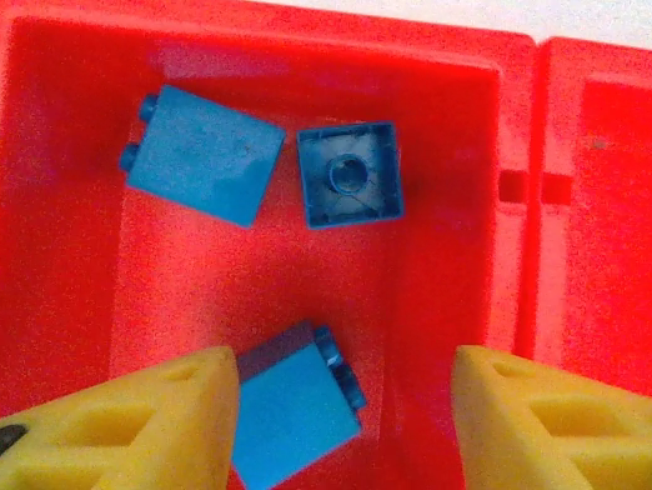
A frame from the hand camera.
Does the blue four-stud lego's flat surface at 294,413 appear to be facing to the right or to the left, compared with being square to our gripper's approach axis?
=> Right
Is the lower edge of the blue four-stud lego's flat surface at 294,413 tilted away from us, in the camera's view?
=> Yes
